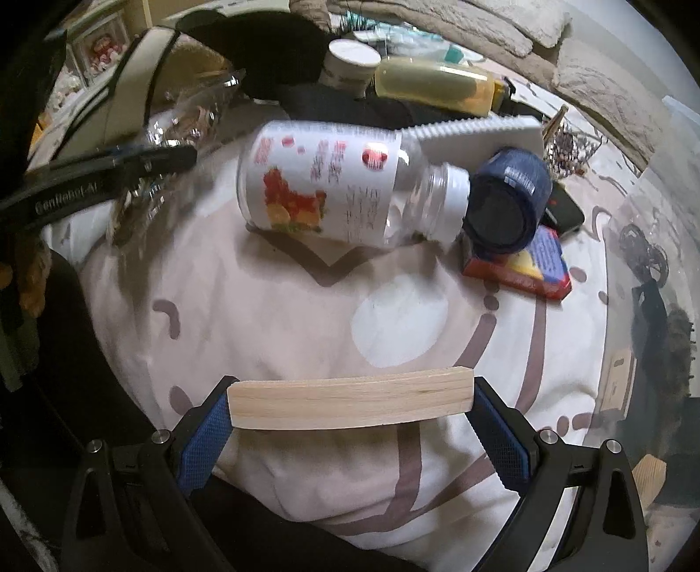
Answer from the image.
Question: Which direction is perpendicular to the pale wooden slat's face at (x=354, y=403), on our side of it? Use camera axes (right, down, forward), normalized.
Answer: x=0.01, y=-0.24, z=-0.97

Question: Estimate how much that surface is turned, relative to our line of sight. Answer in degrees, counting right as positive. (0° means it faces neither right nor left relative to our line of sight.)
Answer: 2

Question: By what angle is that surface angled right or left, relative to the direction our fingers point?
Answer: right by 2 deg

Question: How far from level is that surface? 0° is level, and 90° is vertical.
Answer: 11 deg

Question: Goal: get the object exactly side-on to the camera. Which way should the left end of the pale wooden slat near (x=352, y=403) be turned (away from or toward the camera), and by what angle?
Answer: 0 deg

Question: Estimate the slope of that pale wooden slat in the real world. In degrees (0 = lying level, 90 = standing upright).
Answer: 3 deg

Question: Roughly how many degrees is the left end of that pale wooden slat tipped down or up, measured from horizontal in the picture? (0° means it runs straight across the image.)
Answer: down by 5 deg

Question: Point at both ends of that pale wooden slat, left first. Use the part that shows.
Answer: (x=228, y=408) and (x=475, y=384)

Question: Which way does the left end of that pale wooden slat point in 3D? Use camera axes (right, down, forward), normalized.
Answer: x=-1.00, y=0.09, z=-0.03

